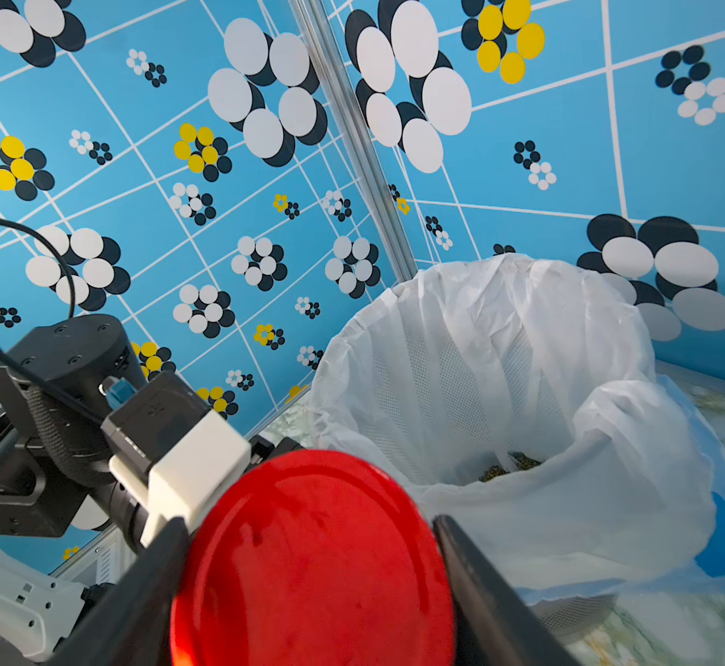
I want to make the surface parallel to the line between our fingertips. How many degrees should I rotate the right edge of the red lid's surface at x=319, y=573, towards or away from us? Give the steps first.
Normal (right, down, forward): (0.07, -0.41, -0.91)
Line between the fingertips: (0.99, 0.01, 0.16)
Result: turn it away from us by 5 degrees
